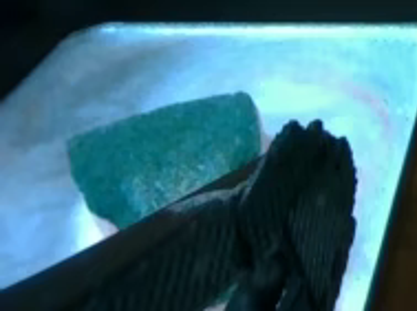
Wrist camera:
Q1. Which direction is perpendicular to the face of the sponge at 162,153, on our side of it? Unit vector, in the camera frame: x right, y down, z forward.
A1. (-0.24, -0.69, -0.68)

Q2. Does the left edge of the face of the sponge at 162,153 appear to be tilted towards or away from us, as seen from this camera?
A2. Away from us

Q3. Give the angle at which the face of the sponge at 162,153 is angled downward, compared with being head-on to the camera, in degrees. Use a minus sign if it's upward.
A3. -46

